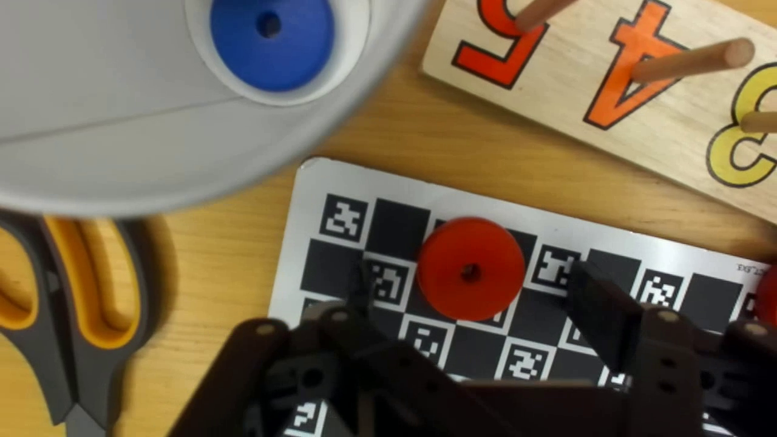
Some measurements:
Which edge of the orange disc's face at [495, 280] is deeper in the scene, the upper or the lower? Lower.
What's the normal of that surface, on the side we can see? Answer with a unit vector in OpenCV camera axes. (0.00, 0.18, -0.98)
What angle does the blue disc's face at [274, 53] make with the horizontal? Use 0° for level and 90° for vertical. 1°.
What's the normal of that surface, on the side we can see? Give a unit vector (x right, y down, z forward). (-0.04, 0.25, -0.97)
